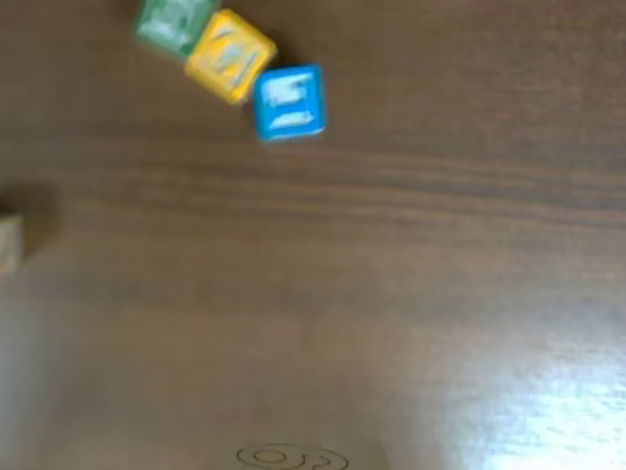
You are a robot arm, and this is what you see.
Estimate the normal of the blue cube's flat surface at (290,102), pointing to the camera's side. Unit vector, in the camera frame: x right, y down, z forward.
[-0.03, 0.15, -0.99]
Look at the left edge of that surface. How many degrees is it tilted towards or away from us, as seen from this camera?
away by 4 deg
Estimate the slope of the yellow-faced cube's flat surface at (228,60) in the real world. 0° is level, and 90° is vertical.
3 deg
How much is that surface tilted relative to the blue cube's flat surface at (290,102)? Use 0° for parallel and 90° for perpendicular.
4 deg
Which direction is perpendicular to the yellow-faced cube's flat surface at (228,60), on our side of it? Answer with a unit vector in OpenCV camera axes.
[0.01, 0.21, -0.98]
